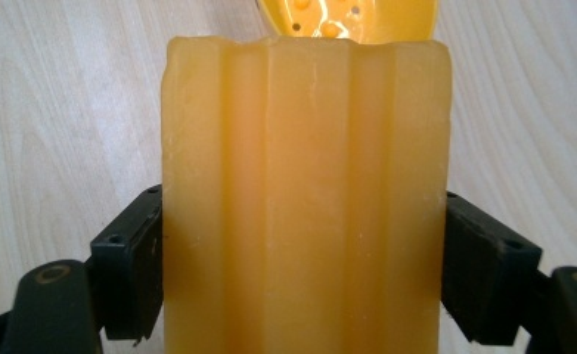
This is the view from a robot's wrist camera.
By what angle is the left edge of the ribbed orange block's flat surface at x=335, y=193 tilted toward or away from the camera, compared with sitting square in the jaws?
3 deg toward the camera
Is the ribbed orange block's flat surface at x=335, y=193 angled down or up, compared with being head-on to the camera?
down
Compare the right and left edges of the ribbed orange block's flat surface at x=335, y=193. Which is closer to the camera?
the left edge
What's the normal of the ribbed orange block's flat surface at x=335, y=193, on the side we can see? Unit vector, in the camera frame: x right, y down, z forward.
[0.14, 0.09, -0.99]
